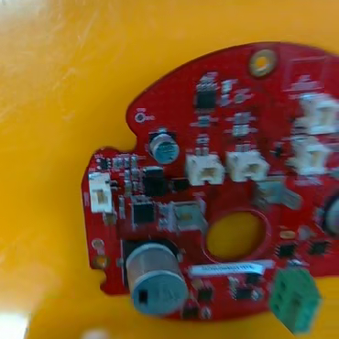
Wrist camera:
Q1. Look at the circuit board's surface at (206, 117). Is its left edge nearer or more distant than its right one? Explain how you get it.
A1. Normal (right, down, forward): [0.19, 0.38, -0.91]
Result: nearer

